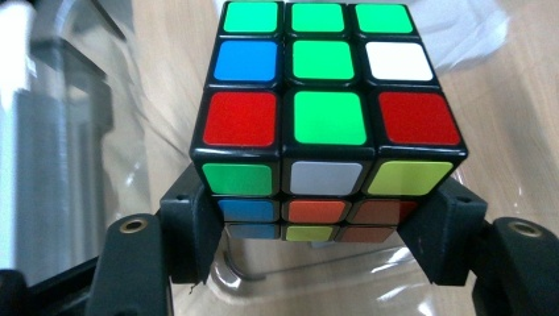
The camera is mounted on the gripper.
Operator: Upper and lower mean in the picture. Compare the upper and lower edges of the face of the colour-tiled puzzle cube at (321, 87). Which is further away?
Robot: the upper edge
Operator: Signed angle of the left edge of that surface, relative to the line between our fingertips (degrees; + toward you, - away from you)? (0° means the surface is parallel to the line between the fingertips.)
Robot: -2
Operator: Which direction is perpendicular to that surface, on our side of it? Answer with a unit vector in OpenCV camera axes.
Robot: (-0.02, -0.49, -0.87)
